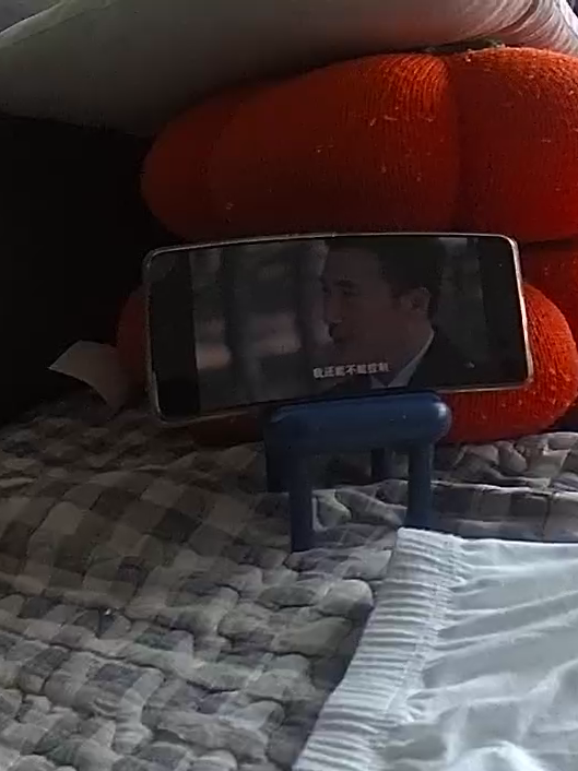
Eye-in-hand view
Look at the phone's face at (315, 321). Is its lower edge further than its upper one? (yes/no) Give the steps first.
Normal (right, down, forward): (0.17, -0.23, -0.96)
Result: No

